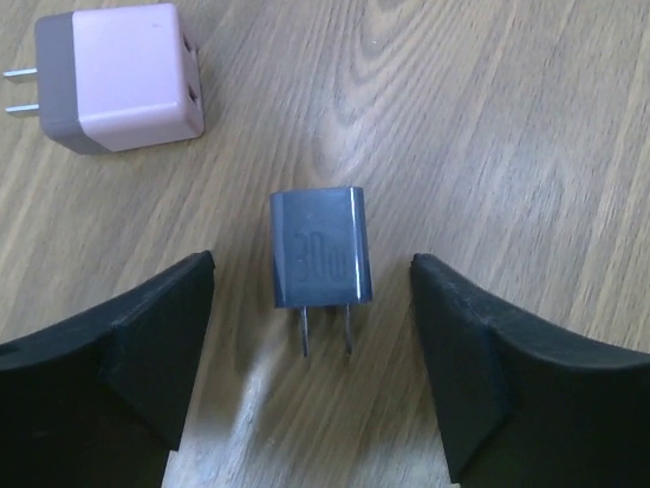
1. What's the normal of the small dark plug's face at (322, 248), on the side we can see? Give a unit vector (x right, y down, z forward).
(-0.03, -0.08, -1.00)
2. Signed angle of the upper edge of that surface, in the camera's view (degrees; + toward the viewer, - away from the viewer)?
-4
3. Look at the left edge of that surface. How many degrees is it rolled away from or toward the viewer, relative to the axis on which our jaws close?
1 degree away.
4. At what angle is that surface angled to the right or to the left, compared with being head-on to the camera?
2 degrees left.
